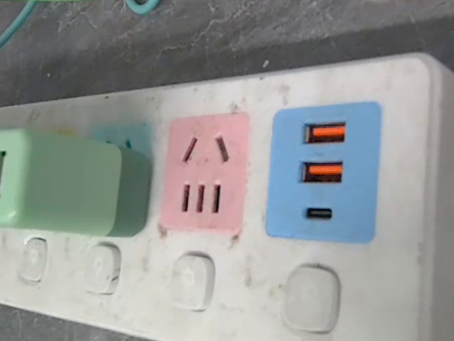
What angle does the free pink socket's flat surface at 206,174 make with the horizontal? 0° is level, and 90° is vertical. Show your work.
Normal (right, down, forward): x=-0.64, y=-0.16, z=-0.75
Up: x=-0.64, y=-0.16, z=-0.75
Result: 0 degrees.

